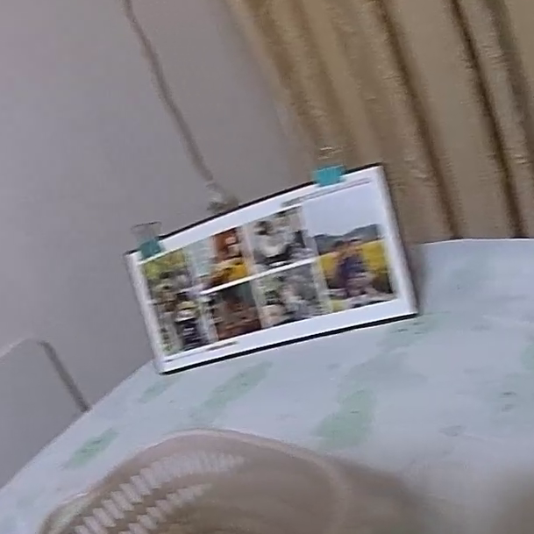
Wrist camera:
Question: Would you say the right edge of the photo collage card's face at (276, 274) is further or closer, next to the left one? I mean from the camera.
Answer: Closer.

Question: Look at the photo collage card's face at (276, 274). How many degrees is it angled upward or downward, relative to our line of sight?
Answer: Down by 6 deg.

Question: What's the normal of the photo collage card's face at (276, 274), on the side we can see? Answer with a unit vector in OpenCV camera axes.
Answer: [-0.43, 0.09, -0.90]

